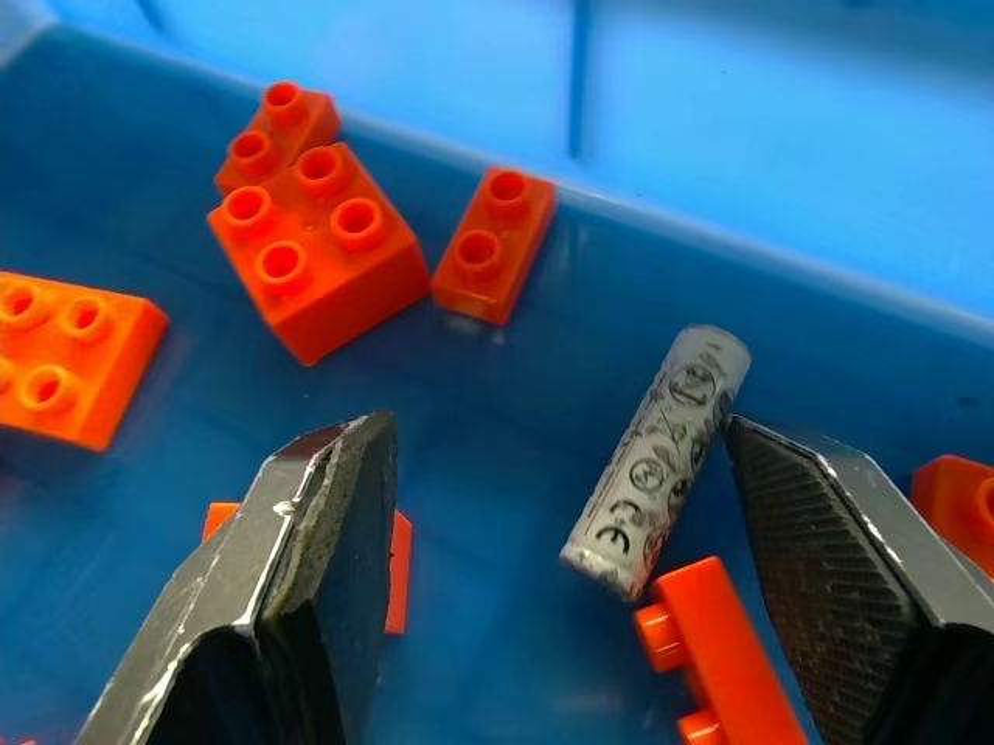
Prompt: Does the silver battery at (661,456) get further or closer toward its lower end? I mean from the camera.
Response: Closer.

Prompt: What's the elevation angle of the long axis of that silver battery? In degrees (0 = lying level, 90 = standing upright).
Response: 1 degree.

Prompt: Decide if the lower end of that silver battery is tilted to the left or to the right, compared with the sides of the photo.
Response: Left.

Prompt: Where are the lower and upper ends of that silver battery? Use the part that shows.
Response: (597,581) and (723,330)

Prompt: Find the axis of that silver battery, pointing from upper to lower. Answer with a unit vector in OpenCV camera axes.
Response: [-0.50, 0.82, -0.28]

